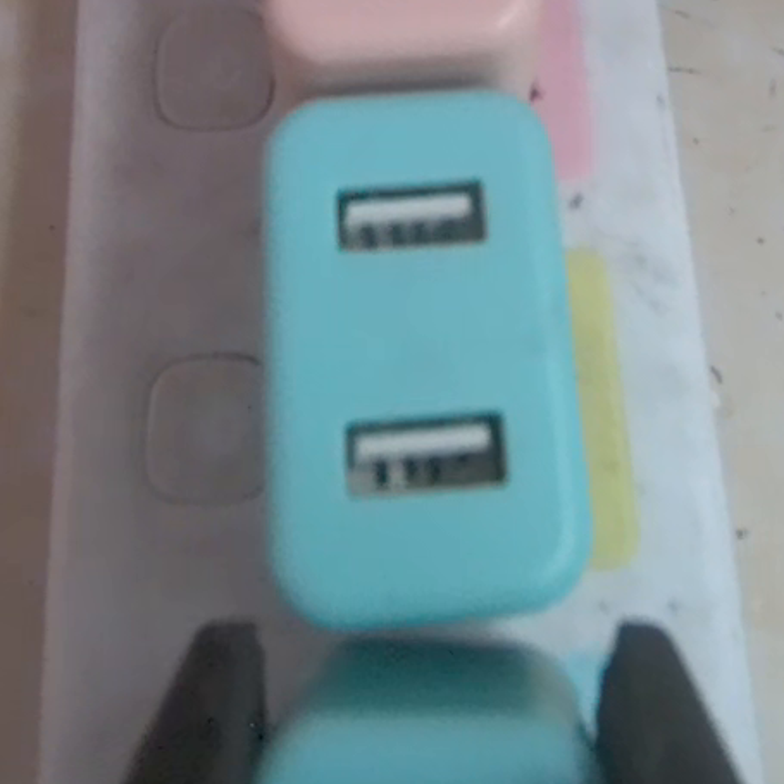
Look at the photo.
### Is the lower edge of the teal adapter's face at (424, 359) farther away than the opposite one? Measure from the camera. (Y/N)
N

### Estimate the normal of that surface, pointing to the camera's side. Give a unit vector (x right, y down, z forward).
[-0.02, -0.13, -0.99]

